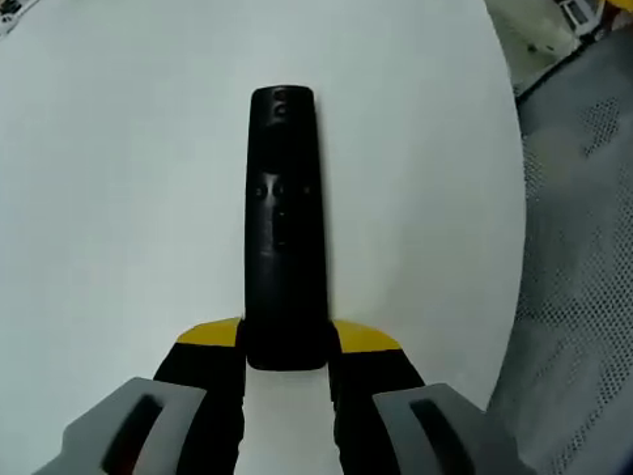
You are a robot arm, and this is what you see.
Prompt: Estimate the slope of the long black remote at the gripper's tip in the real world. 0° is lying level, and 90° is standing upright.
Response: 2°

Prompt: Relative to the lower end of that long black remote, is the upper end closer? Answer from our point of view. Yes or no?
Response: No

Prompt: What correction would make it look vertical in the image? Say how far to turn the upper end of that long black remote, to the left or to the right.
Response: 0°

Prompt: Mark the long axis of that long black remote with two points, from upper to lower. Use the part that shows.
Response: 282,85 and 284,371

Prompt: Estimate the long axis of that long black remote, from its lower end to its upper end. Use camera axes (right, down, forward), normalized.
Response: x=-0.03, y=-0.99, z=0.13

